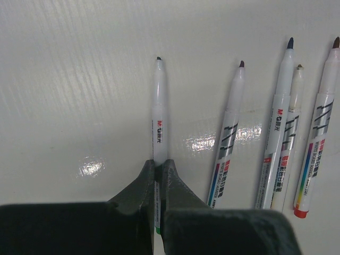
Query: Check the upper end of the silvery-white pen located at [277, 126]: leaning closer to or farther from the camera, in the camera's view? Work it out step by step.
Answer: Ends: upper [292, 37]; lower [262, 209]
Axis, lower to upper (right, down, forward): [0.05, -0.97, -0.23]
Result: closer
